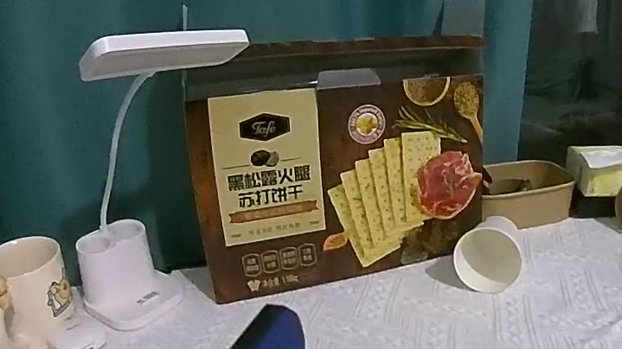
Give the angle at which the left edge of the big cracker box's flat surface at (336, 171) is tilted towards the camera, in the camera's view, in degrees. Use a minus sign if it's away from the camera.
17
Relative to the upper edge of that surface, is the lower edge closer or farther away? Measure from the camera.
Farther away.
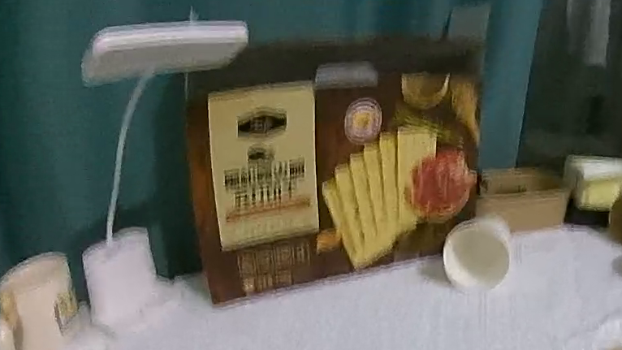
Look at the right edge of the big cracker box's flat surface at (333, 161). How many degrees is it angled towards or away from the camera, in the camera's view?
Away from the camera by 14°.
